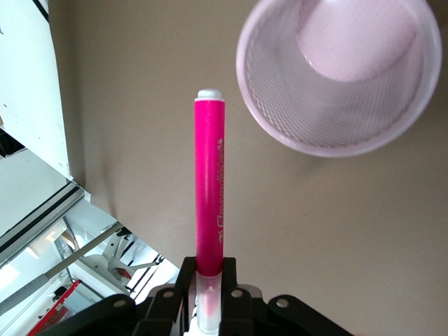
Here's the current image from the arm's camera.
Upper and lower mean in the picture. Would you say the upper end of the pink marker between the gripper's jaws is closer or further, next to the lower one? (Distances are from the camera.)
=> Closer
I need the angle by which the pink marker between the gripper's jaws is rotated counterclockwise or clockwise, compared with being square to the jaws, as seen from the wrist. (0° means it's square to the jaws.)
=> 3° clockwise
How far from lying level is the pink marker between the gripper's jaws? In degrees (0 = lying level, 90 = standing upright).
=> 28°
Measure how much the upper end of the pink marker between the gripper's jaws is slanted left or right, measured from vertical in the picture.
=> 1° right
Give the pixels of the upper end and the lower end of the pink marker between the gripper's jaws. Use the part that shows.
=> (211,89) and (207,333)
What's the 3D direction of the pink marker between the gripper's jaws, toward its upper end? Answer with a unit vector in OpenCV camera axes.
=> (0.03, -0.97, -0.22)
